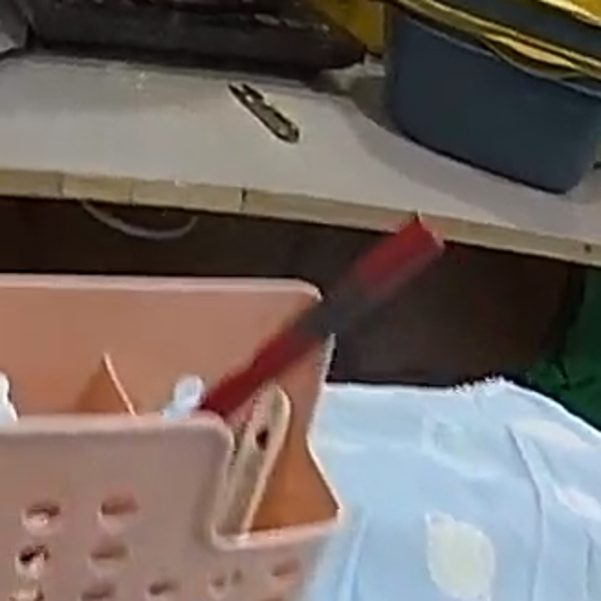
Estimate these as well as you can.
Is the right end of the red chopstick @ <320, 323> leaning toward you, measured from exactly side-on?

yes

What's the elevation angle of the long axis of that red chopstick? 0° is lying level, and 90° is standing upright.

60 degrees

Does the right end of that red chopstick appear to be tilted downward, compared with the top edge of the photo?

no

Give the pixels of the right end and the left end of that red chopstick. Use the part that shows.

<434, 229> and <202, 415>

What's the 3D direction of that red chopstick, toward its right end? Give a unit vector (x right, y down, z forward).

(0.72, -0.56, -0.41)

